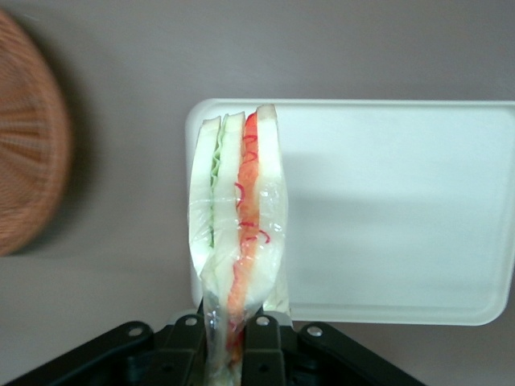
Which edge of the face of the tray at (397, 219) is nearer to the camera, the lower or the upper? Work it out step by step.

Normal (right, down, forward): x=-0.05, y=0.18, z=-0.98
Result: The upper edge

